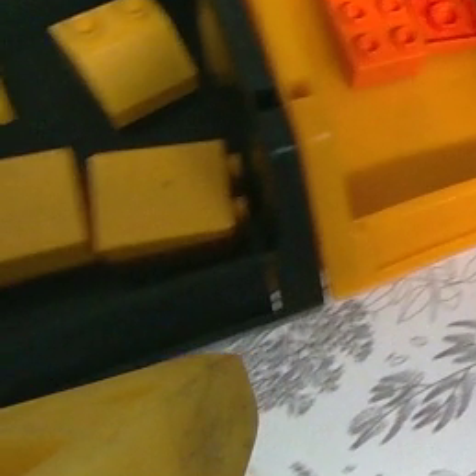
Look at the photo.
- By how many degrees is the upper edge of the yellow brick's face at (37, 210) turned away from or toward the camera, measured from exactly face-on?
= 18 degrees away from the camera
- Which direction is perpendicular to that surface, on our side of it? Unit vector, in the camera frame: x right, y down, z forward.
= [-0.01, -0.26, -0.97]
